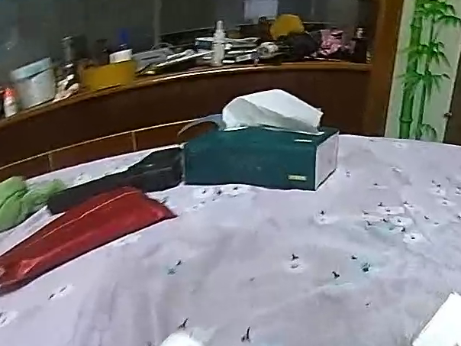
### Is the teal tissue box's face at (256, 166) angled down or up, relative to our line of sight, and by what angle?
14 deg down.

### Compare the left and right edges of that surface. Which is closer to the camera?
The right edge.

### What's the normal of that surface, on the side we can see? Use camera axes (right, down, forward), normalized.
x=-0.42, y=0.25, z=-0.87

